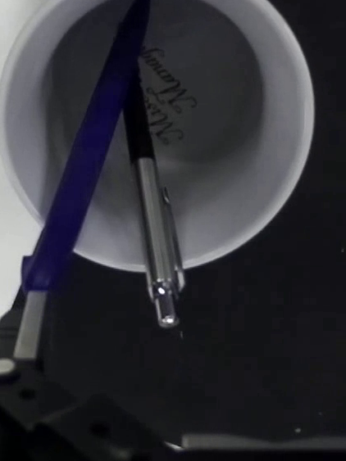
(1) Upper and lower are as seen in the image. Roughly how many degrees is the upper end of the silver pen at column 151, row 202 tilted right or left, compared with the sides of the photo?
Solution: 11 deg left
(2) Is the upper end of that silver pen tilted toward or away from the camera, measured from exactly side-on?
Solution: away
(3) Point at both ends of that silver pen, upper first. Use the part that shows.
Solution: column 127, row 76 and column 175, row 326
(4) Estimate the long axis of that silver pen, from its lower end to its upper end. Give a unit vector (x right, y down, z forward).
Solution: [-0.17, -0.82, 0.55]
